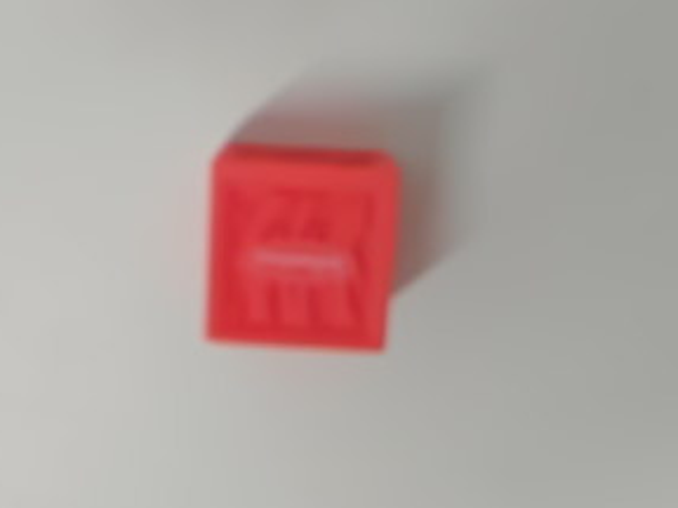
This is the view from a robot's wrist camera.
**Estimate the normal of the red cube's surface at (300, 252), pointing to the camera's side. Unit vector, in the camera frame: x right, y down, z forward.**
(0.06, 0.12, -0.99)

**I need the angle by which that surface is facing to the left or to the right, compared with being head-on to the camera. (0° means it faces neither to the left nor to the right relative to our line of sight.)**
to the right by 1°

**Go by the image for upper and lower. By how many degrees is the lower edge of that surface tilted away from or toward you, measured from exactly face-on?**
away from me by 7°

